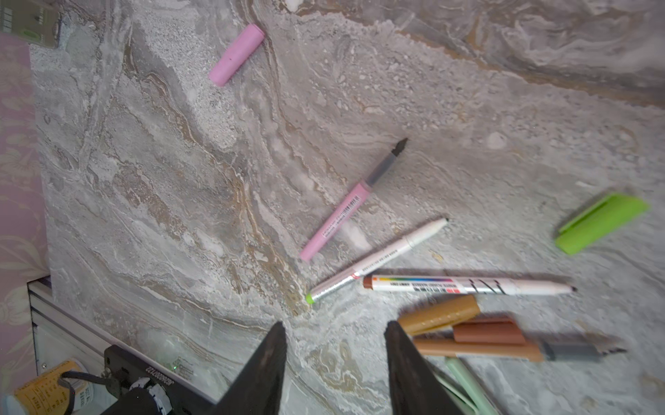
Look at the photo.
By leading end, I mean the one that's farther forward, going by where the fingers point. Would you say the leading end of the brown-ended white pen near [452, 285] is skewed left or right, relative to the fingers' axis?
Left
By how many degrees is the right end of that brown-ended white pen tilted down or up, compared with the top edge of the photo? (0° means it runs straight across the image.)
2 degrees down
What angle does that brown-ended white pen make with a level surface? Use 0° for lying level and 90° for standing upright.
1 degree
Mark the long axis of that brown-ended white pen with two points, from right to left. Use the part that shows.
[576, 289] and [363, 282]
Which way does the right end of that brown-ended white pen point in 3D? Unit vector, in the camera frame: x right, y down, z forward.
[0.94, -0.07, -0.33]
